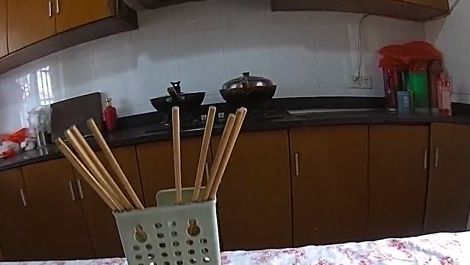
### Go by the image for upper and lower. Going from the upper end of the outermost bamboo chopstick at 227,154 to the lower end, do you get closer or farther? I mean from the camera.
farther

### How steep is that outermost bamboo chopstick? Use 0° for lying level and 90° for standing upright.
60 degrees

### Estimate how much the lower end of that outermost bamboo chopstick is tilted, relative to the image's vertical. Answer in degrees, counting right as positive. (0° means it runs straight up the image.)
-20

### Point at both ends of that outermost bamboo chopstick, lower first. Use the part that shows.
210,200 and 244,108

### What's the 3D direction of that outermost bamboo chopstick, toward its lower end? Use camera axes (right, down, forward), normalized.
x=-0.31, y=0.85, z=0.41

